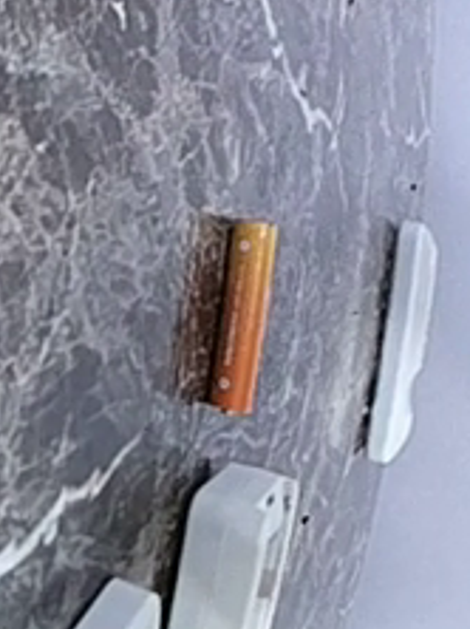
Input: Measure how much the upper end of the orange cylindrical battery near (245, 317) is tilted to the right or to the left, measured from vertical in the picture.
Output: 7 degrees to the right.
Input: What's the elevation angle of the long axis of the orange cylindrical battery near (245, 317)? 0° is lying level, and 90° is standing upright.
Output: 1 degree.
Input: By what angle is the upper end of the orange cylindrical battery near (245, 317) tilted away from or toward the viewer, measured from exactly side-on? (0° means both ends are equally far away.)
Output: 0 degrees.
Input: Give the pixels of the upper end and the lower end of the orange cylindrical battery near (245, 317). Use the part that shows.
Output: (256, 220) and (231, 412)
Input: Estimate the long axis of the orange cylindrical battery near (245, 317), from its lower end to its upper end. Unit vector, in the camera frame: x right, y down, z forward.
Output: (0.15, -0.99, 0.01)
